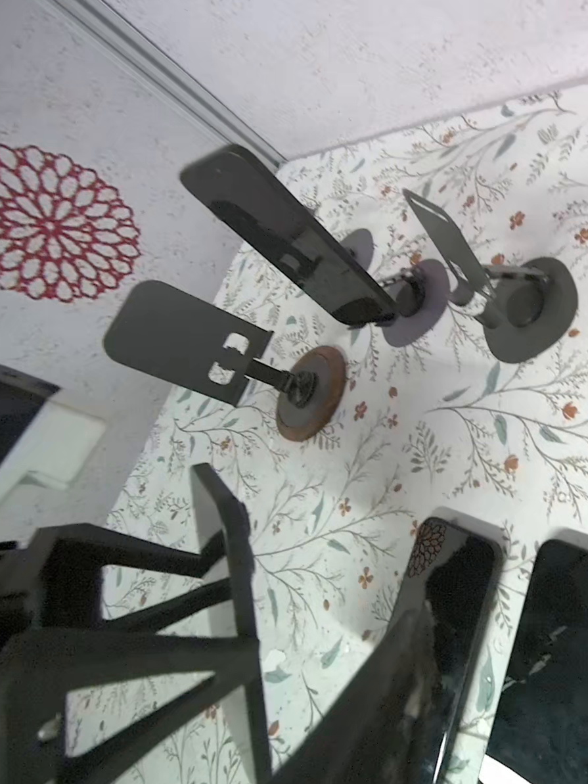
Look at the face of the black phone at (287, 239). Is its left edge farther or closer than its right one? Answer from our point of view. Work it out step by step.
Normal (right, down, forward): x=-0.42, y=0.86, z=-0.29
Result: farther
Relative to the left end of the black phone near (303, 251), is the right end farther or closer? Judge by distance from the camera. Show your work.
Ends: right (384, 329); left (200, 153)
Axis, left to right (right, down, forward): x=0.72, y=0.51, z=0.46
Result: farther
